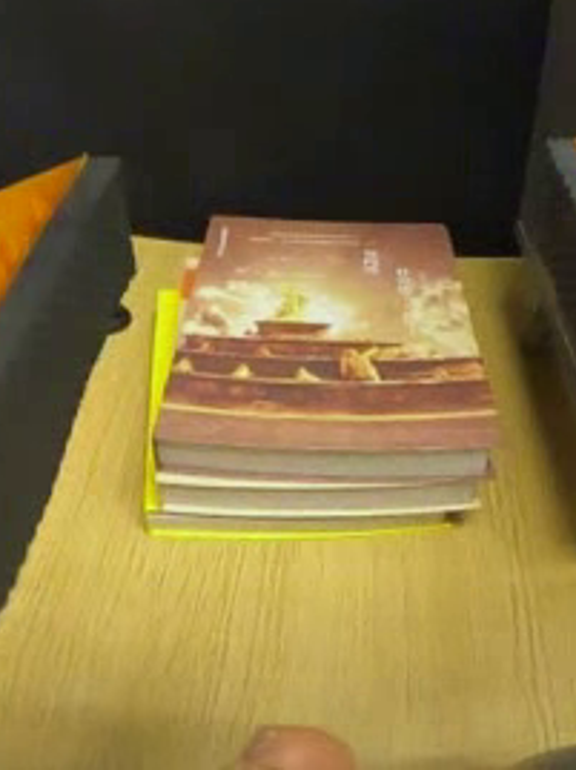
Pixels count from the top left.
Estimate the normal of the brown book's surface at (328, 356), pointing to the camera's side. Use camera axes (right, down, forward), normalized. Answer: (0.04, -0.69, -0.72)
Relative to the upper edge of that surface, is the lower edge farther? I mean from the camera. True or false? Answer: False.
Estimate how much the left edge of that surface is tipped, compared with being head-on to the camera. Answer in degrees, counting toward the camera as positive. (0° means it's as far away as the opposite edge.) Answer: 4
